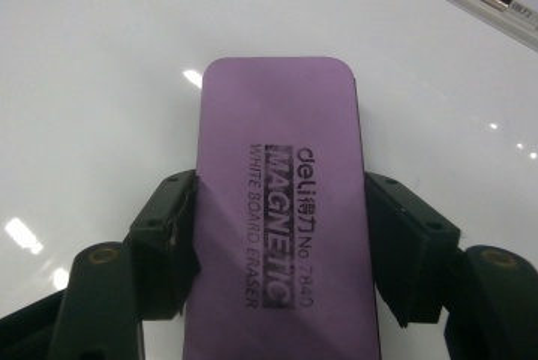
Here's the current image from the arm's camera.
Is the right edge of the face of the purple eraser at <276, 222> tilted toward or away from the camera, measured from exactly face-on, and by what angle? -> 3° away from the camera
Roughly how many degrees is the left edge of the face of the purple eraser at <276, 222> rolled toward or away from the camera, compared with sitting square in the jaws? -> 3° away from the camera
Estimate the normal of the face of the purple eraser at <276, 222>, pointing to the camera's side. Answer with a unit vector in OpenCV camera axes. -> x=0.02, y=-0.25, z=-0.97
